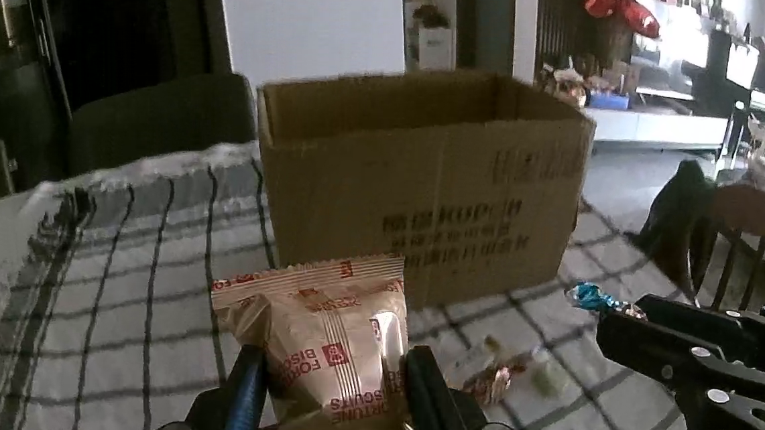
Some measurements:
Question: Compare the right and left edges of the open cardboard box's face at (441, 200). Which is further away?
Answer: right

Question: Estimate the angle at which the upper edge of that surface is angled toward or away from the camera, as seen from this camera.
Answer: toward by 33 degrees

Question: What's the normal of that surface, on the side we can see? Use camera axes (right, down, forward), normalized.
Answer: [0.25, 0.54, -0.80]

